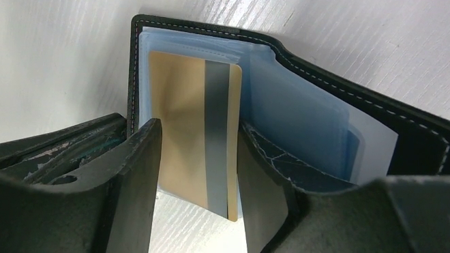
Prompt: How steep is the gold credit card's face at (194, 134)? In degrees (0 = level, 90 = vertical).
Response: 7 deg

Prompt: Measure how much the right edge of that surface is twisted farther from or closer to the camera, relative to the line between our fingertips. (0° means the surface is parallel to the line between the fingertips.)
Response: 29 deg closer to the camera

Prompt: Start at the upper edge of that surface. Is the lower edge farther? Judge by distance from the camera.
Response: yes

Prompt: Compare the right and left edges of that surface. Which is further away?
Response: the left edge

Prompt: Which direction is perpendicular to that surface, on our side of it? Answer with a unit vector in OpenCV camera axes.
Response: (-0.42, 0.38, -0.83)

